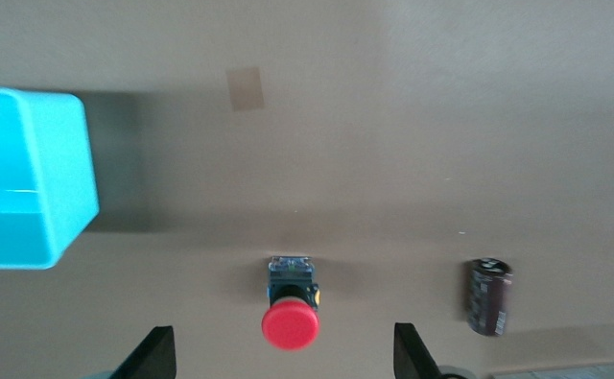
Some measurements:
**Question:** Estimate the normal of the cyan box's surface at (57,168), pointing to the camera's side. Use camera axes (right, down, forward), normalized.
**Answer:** x=0.99, y=-0.01, z=0.12

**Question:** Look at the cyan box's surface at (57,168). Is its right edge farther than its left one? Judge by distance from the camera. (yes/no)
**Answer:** Yes.

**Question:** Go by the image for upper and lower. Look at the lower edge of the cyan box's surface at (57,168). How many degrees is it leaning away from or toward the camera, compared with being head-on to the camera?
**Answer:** Toward by 3 degrees.

